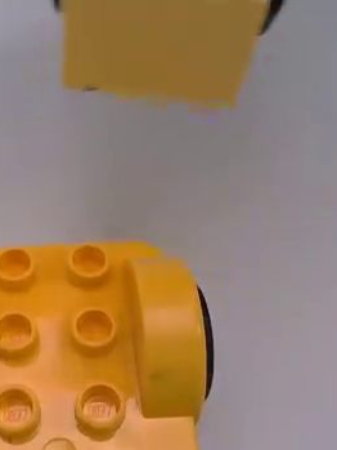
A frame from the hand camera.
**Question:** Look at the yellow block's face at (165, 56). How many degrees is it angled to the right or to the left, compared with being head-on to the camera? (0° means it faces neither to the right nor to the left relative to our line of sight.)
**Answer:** 3° to the left.

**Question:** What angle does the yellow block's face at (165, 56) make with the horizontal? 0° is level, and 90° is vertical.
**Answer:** 80°.

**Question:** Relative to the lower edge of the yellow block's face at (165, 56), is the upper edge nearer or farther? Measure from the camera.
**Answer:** Nearer.

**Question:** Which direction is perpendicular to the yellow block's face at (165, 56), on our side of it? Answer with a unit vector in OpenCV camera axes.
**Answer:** x=-0.05, y=0.58, z=-0.81

